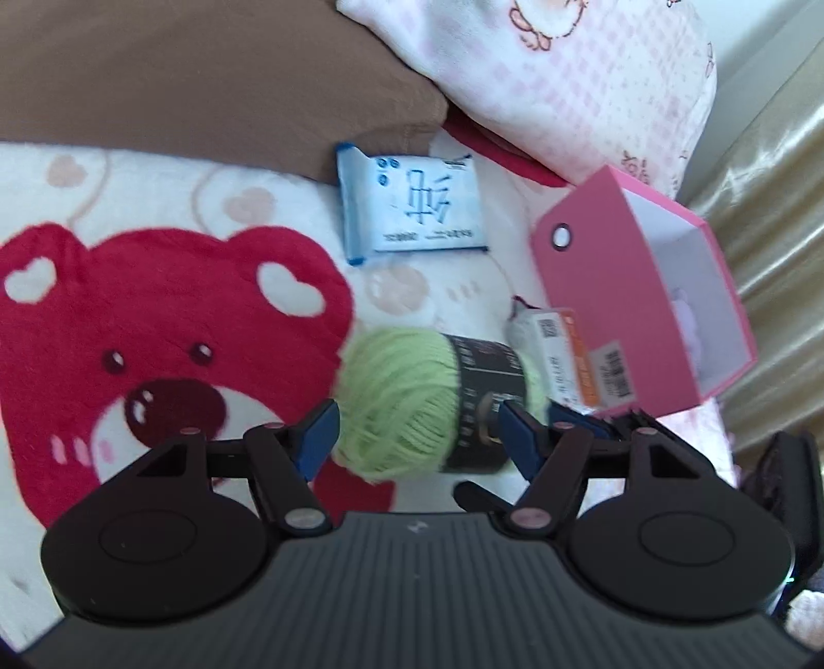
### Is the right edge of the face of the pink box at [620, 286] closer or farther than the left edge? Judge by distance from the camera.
Closer.

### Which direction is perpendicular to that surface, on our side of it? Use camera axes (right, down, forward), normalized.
[-0.87, 0.03, -0.49]

